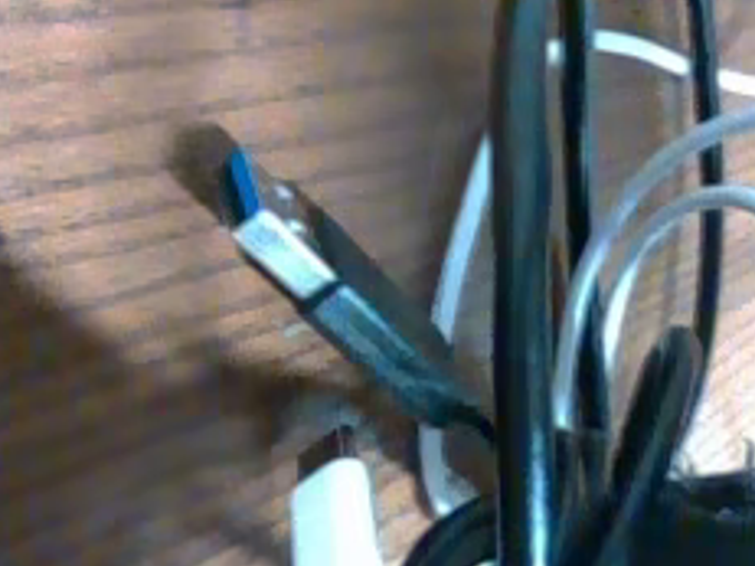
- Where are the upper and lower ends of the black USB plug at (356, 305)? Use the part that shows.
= (222, 163) and (483, 441)
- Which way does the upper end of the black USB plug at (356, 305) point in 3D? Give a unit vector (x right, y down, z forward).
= x=-0.57, y=-0.62, z=-0.54
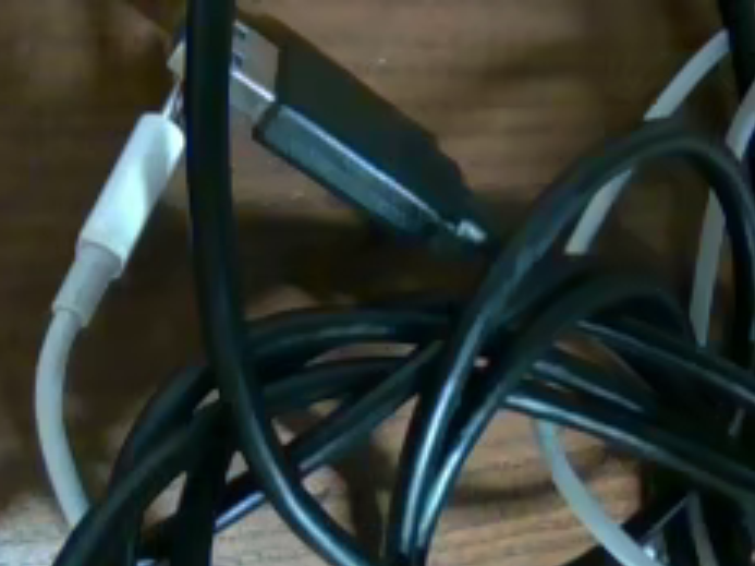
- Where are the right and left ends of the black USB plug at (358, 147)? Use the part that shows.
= (487, 241) and (222, 49)
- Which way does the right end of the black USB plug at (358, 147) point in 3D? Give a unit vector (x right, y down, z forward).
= x=0.78, y=0.49, z=0.39
